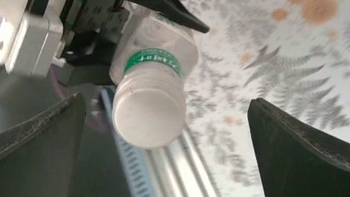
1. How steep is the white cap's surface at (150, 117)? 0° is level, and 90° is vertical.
57 degrees.
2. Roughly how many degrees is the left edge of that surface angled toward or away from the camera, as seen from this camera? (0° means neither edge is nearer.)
1 degree toward the camera.
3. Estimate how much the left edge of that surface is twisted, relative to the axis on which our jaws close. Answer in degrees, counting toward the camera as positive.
4
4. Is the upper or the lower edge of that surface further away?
The lower edge.
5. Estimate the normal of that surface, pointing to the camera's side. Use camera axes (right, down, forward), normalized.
[0.08, 0.43, -0.90]
